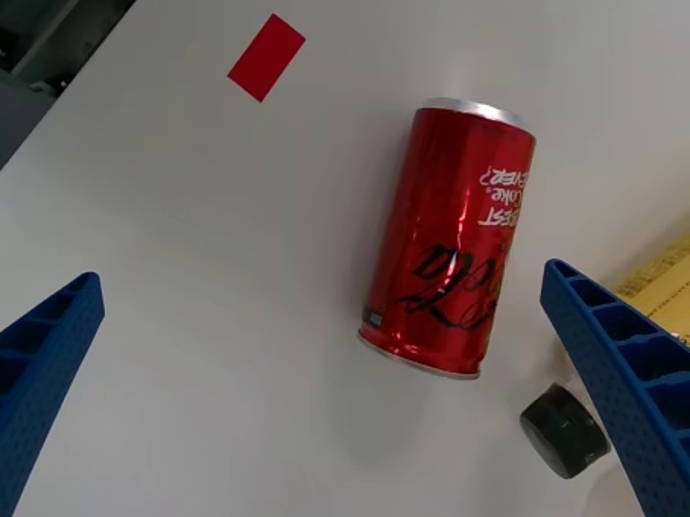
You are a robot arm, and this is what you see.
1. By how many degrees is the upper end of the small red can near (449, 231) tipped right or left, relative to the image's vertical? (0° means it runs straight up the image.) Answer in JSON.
{"direction": "right", "degrees": 14}
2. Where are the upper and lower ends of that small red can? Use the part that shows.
(481, 103) and (415, 365)
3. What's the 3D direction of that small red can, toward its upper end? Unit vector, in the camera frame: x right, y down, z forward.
(0.27, -0.96, -0.09)
